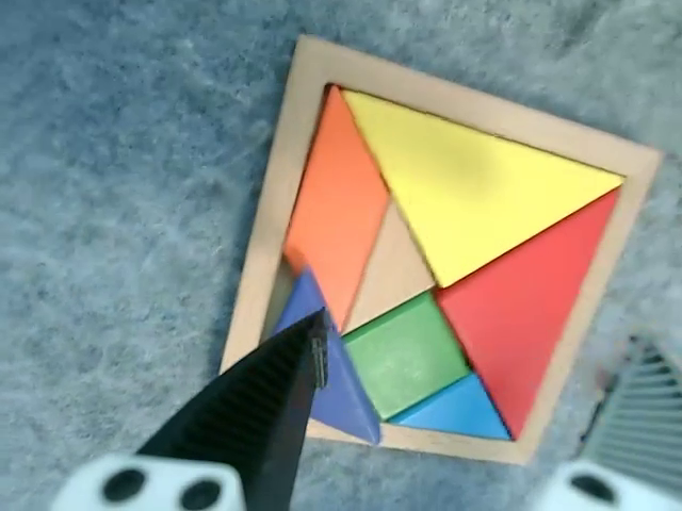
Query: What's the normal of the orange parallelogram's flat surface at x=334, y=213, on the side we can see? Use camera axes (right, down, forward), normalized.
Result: [0.15, 0.26, -0.95]
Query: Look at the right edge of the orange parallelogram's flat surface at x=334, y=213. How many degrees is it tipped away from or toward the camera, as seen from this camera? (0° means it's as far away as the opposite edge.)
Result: Away from the camera by 8 degrees.
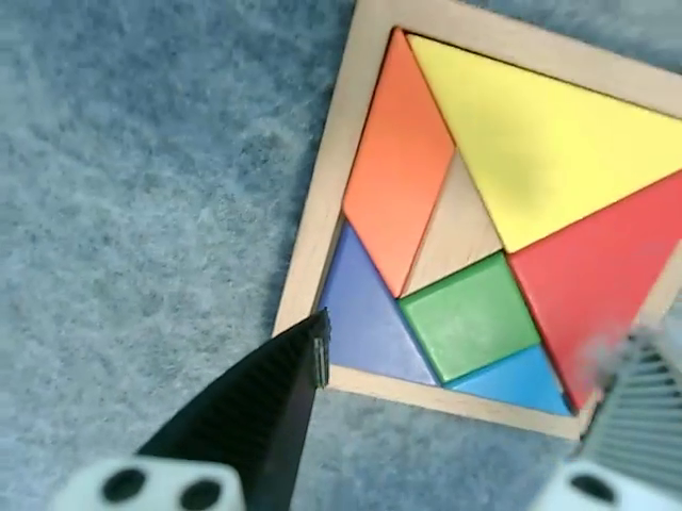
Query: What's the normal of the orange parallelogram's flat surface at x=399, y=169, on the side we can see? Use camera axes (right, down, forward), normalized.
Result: [0.02, 0.36, -0.93]
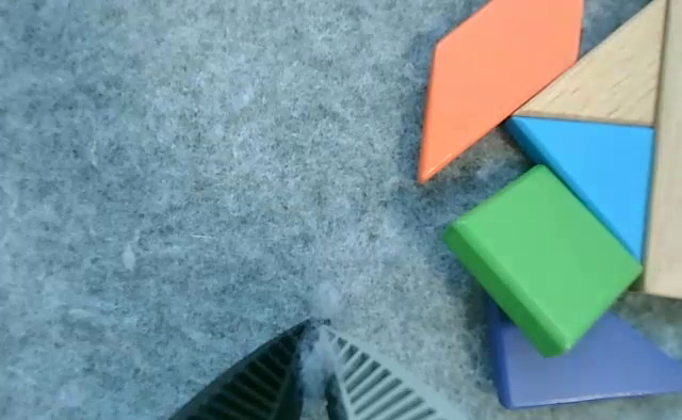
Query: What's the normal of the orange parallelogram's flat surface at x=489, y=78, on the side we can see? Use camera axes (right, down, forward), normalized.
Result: [-0.02, -0.15, -0.99]
